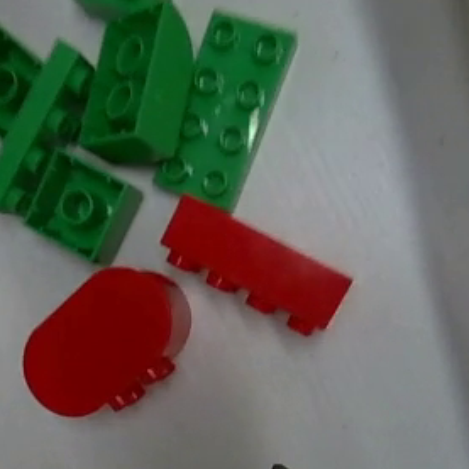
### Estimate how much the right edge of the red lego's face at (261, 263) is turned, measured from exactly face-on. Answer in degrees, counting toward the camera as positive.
7

